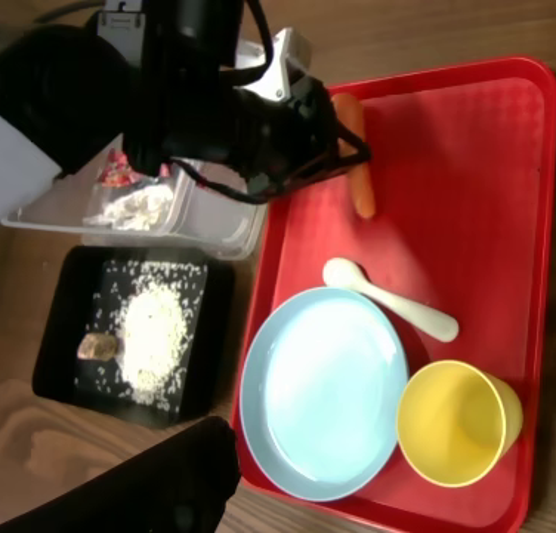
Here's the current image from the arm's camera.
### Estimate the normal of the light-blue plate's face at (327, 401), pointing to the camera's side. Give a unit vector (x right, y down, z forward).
[-0.68, -0.20, -0.70]

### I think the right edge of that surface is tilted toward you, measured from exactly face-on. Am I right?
Yes.

